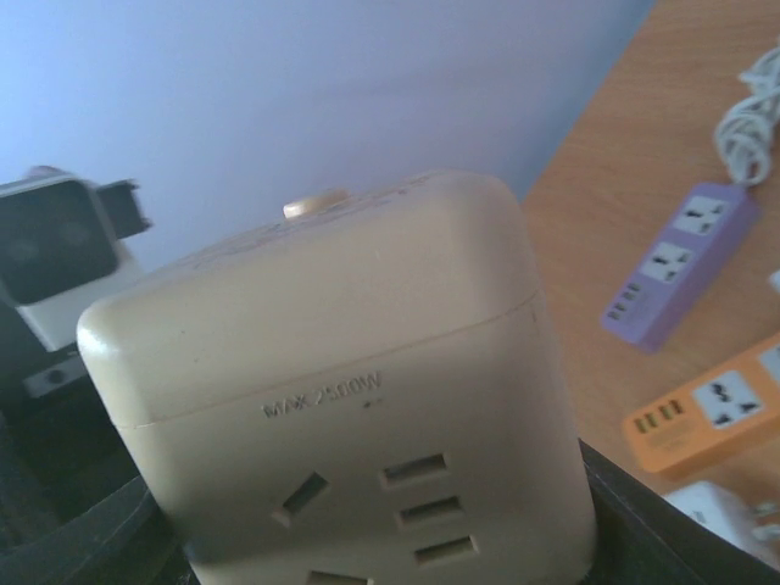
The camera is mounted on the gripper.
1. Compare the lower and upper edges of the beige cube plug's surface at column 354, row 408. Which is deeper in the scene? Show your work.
Normal (right, down, forward): (0.00, 0.30, -0.95)
Result: Lower
